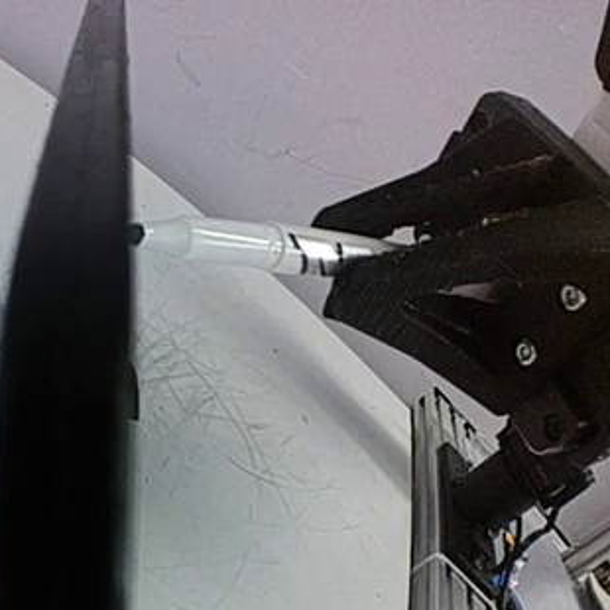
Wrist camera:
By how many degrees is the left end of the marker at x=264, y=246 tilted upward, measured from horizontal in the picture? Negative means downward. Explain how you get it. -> Ends: left x=128, y=240; right x=399, y=257
Result: 4
